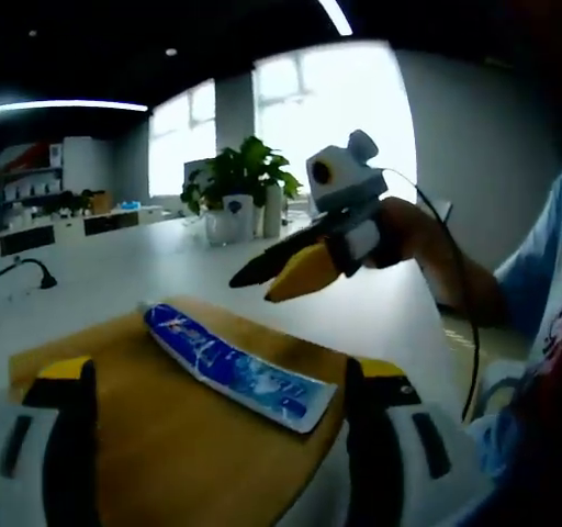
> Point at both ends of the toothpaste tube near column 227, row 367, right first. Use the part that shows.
column 322, row 415 and column 138, row 307
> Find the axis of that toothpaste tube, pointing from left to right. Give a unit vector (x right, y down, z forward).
x=0.89, y=0.25, z=-0.39
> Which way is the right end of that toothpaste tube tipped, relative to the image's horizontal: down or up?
Down.
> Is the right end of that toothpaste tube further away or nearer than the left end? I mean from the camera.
Nearer.
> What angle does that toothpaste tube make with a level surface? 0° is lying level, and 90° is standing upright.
5°.
